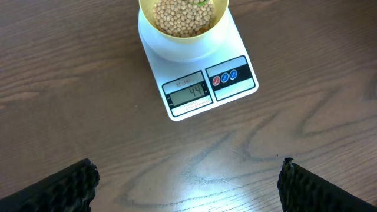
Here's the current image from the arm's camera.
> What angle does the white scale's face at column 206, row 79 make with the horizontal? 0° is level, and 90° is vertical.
6°
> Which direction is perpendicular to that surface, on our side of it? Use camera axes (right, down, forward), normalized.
[0.02, -0.01, -1.00]
